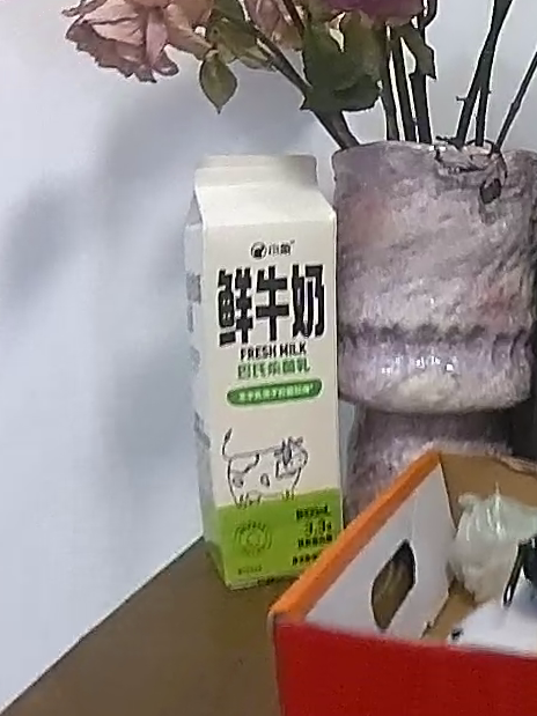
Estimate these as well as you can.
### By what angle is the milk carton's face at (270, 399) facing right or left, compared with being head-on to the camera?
right by 13 deg

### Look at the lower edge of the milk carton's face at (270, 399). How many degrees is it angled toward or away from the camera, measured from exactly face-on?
away by 10 deg

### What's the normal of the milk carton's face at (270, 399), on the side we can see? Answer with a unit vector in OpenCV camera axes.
[0.22, 0.12, -0.97]

